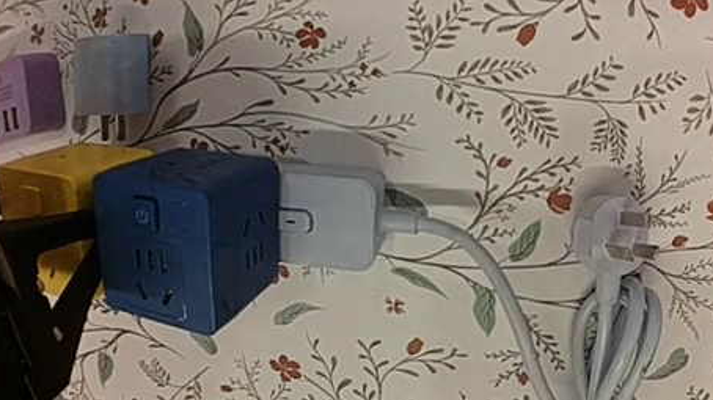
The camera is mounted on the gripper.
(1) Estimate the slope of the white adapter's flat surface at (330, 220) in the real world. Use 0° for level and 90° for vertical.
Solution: 5 degrees.
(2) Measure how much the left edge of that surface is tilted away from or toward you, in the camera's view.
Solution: 13 degrees away from me.
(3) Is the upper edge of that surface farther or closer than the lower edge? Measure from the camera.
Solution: Closer.
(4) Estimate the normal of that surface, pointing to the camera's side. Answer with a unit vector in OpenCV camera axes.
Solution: x=-0.16, y=0.26, z=-0.95
